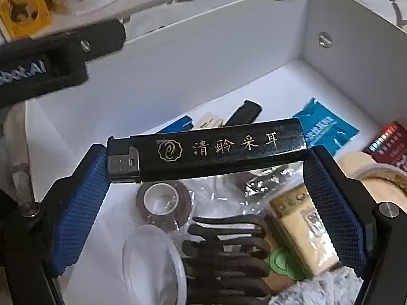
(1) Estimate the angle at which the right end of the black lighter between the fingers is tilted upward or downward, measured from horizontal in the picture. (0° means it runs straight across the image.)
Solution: 8° up
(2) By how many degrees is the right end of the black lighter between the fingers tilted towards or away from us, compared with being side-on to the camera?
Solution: 5° away
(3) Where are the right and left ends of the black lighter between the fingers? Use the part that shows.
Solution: (304, 136) and (106, 163)
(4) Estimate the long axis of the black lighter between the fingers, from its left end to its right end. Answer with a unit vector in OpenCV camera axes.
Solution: x=0.99, y=-0.13, z=0.07
